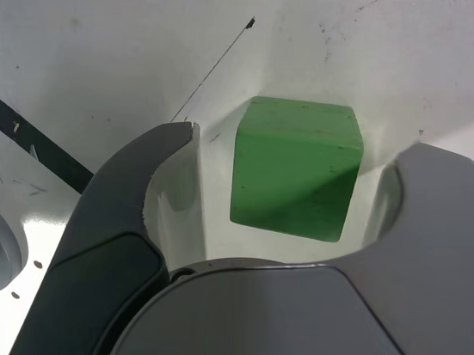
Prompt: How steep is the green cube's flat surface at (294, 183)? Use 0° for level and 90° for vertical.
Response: 3 deg

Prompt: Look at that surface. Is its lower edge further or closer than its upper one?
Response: further

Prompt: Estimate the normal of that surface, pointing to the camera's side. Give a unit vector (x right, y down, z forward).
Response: x=-0.19, y=0.44, z=-0.88

